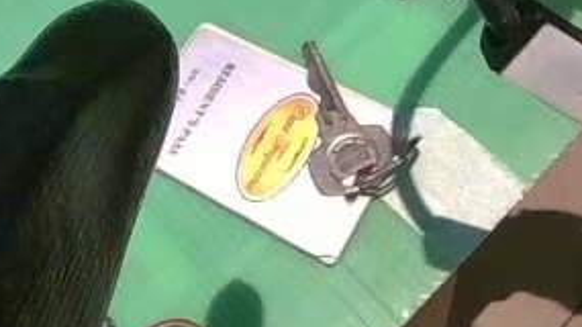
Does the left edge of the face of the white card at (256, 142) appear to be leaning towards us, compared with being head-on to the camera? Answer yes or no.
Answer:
No
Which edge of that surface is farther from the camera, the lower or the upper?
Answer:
The upper edge
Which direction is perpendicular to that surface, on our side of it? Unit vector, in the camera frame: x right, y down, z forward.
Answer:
x=-0.15, y=-0.34, z=-0.93
